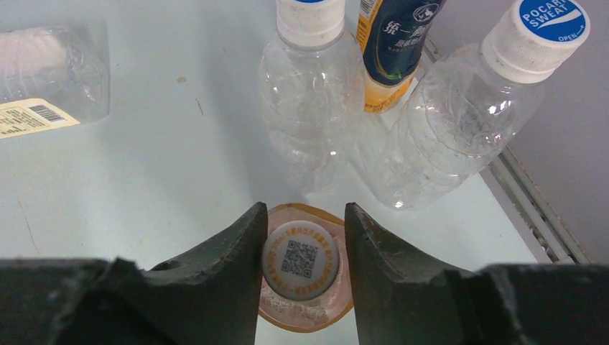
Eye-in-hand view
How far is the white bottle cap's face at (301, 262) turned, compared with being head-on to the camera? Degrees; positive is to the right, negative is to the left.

-6

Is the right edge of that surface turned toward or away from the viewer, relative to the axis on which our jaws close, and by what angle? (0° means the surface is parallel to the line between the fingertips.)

toward the viewer by 4 degrees

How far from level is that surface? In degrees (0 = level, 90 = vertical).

4 degrees

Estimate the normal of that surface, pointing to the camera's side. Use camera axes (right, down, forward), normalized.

[-0.09, -0.33, -0.94]

